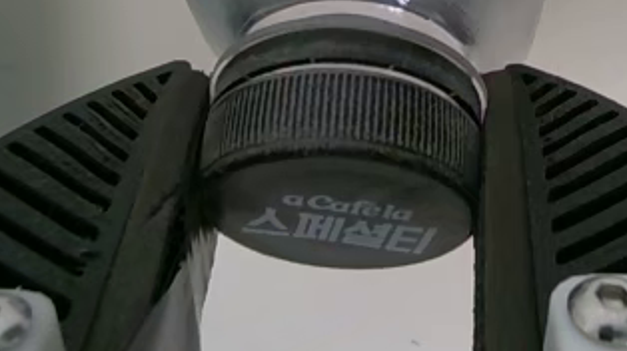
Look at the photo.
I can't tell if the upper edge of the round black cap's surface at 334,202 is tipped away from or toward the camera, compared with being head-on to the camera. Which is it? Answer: Toward the camera
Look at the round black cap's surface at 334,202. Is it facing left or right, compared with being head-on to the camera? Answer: Left
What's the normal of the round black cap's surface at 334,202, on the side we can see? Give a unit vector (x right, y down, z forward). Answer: (-0.11, 0.81, -0.57)
